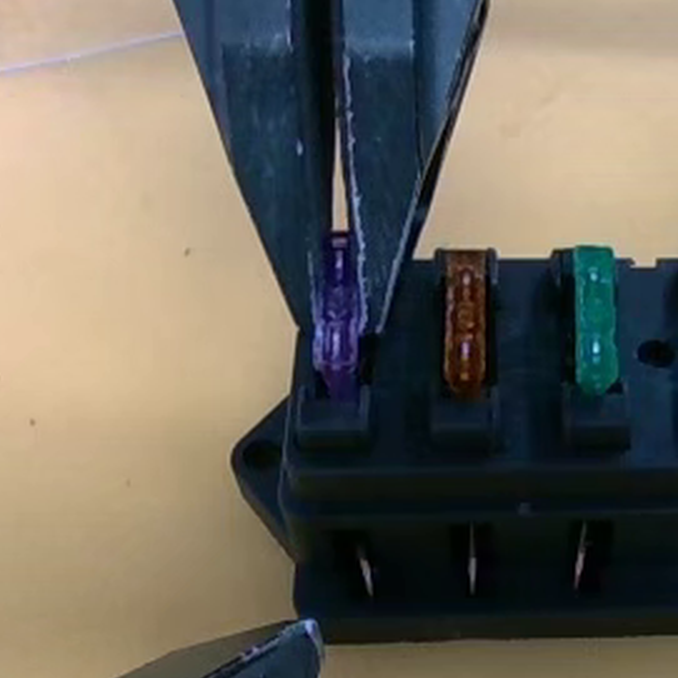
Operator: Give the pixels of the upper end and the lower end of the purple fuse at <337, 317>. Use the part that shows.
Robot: <338, 233> and <336, 398>
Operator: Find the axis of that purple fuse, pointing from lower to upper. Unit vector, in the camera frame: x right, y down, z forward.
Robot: [0.03, -0.95, 0.31]
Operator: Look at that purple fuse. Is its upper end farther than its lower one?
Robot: yes
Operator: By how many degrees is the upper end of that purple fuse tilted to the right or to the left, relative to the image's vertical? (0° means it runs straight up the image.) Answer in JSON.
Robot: {"direction": "none", "degrees": 0}
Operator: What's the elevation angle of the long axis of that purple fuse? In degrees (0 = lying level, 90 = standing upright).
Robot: 24 degrees
